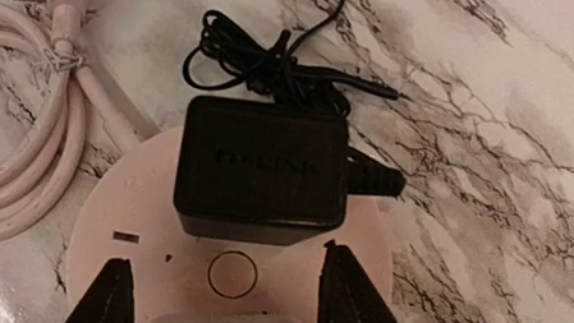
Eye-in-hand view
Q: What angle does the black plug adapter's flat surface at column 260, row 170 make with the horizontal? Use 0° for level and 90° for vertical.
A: 6 deg
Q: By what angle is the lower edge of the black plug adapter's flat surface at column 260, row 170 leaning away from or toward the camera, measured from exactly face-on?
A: toward the camera by 8 deg
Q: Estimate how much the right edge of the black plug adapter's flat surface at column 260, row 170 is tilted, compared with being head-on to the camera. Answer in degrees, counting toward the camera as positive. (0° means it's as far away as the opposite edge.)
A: -7
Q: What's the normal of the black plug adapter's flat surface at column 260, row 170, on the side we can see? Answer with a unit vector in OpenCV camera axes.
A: (0.18, -0.16, -0.97)
